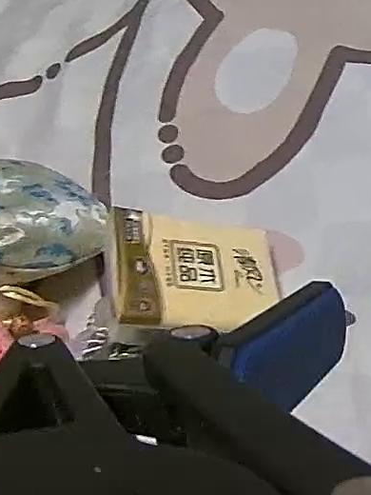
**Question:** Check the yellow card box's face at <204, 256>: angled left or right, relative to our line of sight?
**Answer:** right

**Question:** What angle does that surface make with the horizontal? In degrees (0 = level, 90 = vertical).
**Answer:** 32 degrees

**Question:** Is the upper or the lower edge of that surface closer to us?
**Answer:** the lower edge

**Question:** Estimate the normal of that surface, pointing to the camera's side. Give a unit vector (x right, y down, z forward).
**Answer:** x=0.27, y=-0.52, z=-0.81

